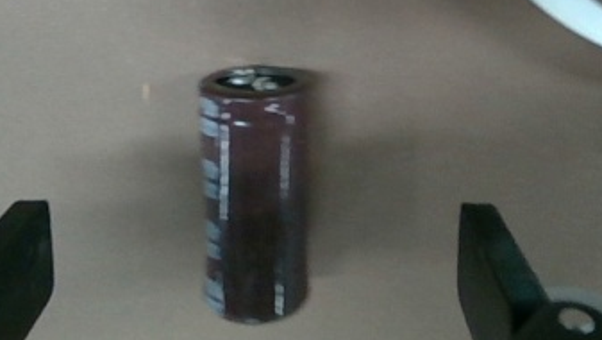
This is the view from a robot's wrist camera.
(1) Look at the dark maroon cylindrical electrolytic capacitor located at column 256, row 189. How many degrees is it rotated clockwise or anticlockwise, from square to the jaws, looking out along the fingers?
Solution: Clockwise by 3°
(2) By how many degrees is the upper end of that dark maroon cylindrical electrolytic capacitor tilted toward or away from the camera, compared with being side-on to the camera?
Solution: Toward the camera by 25°
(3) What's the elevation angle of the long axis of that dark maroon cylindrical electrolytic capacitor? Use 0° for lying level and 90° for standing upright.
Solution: 0°
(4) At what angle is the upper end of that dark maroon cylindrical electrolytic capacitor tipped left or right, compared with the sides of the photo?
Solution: Right by 2°
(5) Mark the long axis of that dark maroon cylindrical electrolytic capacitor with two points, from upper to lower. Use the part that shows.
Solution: column 260, row 67 and column 252, row 323
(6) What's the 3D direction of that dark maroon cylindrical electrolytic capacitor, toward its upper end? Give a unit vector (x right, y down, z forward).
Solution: (0.04, -0.92, -0.38)
